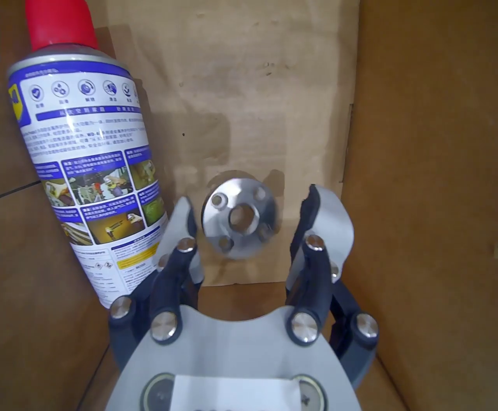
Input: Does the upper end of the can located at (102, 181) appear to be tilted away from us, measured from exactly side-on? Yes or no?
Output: no
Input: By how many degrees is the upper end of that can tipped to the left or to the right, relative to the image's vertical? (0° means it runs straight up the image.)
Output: to the left by 13°
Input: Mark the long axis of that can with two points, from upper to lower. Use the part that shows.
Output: (75, 44) and (134, 296)
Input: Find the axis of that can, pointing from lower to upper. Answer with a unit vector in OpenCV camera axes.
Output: (-0.01, -0.93, -0.36)
